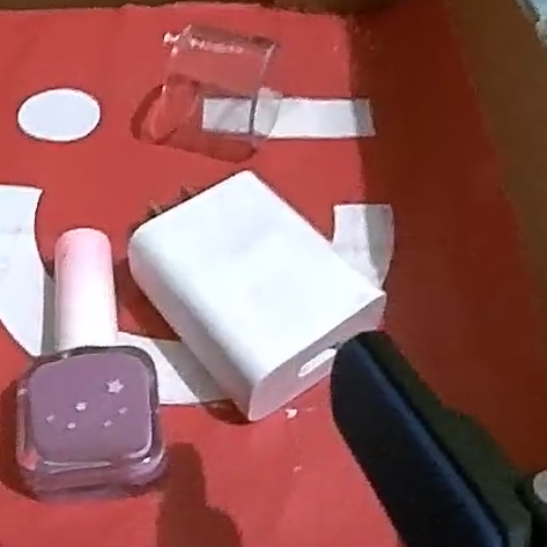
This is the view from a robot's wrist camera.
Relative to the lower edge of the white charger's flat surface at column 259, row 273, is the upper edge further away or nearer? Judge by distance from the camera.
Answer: further away
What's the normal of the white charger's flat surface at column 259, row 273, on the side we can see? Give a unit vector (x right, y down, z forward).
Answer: x=0.05, y=-0.60, z=-0.80
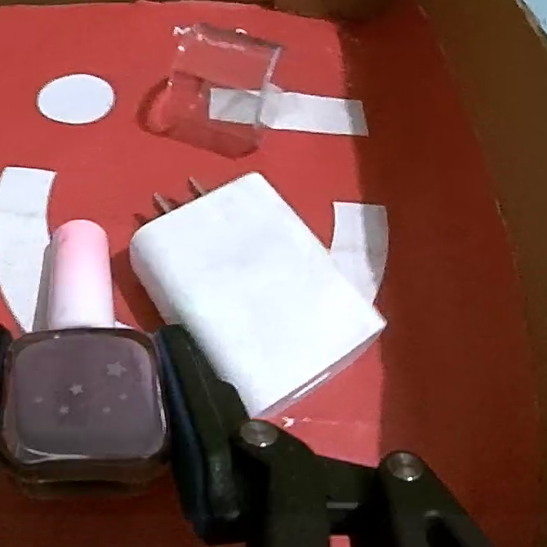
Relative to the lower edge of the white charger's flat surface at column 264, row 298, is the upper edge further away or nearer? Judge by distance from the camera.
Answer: further away
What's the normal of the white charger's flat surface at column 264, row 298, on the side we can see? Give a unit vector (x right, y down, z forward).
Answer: x=0.14, y=-0.48, z=-0.87
